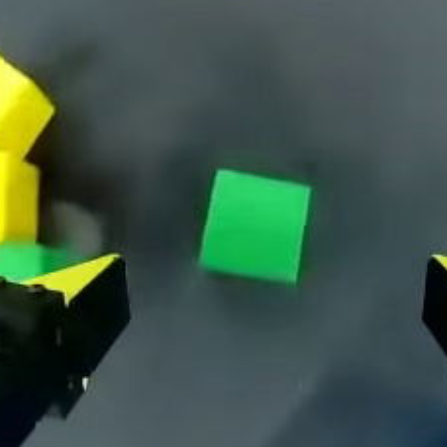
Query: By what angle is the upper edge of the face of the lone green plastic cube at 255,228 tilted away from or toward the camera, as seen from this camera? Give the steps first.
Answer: Normal (right, down, forward): [0.00, -0.09, -1.00]
Result: 5 degrees away
